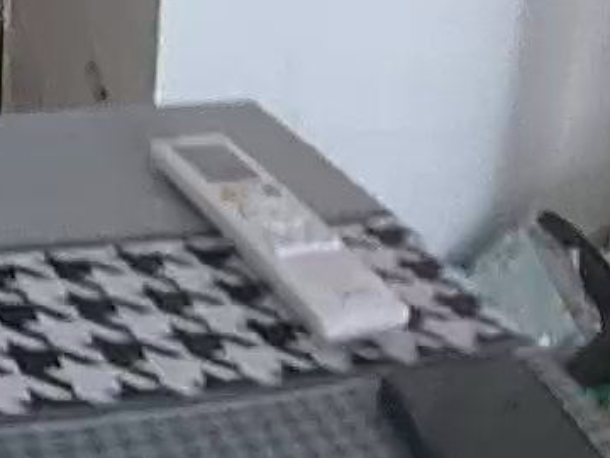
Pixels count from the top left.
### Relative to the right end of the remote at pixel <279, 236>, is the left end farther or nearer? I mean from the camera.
Farther.

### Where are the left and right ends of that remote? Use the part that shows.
<165, 128> and <387, 348>

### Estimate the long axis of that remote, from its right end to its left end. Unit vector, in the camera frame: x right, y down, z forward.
[-0.52, -0.44, 0.73]

